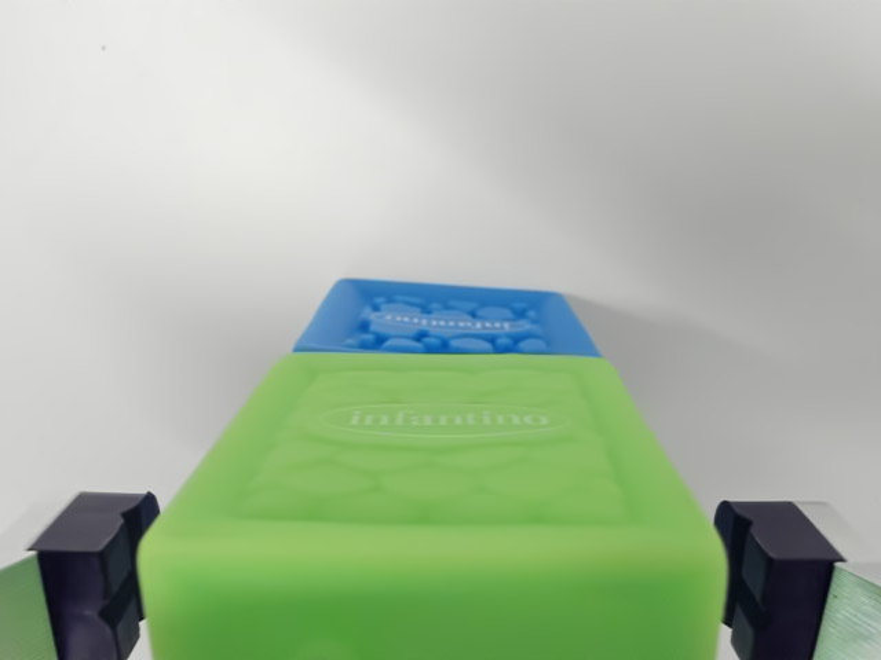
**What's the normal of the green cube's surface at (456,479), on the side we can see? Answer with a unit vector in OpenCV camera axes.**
x=0.06, y=-0.94, z=-0.34

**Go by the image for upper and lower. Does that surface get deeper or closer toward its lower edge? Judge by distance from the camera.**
closer

